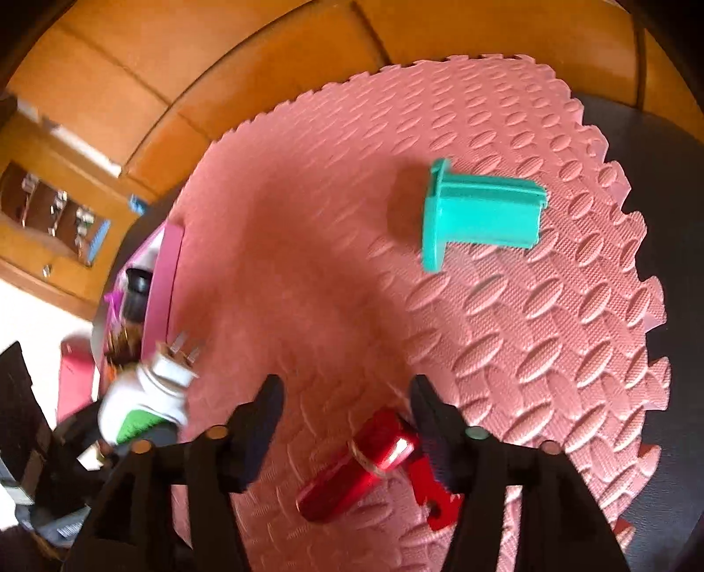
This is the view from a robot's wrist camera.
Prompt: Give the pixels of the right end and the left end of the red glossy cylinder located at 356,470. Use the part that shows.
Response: 404,419 and 304,517

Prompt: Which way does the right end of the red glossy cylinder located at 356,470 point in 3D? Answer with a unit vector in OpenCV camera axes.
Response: x=0.62, y=-0.78, z=0.09

